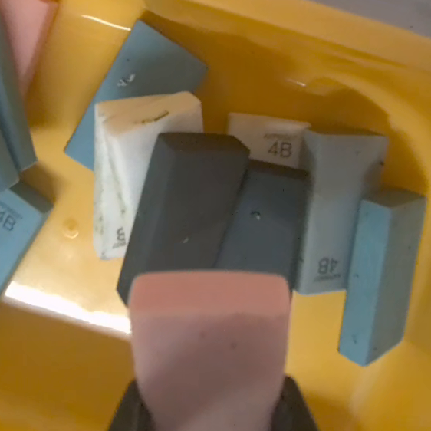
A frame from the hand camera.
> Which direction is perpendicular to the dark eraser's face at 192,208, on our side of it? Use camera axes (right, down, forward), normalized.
(0.32, 0.44, -0.84)
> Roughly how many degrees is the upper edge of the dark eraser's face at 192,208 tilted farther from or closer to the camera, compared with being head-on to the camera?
27 deg closer
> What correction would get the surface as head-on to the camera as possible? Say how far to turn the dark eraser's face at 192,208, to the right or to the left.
Turn it 18 deg left
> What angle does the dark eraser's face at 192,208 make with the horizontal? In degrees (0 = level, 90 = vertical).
24 deg
